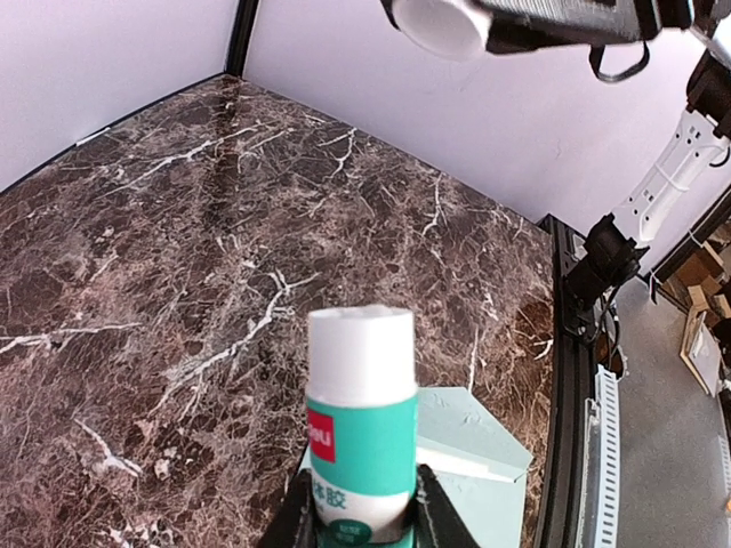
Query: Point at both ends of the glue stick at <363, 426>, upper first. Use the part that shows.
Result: <361, 305> and <364, 546>
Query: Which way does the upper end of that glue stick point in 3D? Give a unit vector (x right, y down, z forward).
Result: [-0.02, -1.00, -0.01]
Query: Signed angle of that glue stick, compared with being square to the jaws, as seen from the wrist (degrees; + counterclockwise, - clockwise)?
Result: 0
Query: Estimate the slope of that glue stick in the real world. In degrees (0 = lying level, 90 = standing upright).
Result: 40 deg
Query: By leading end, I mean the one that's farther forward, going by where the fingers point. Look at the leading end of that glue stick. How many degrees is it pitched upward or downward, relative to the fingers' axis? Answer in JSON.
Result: {"direction": "up", "degrees": 67}
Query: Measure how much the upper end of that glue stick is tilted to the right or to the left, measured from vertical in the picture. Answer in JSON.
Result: {"direction": "left", "degrees": 1}
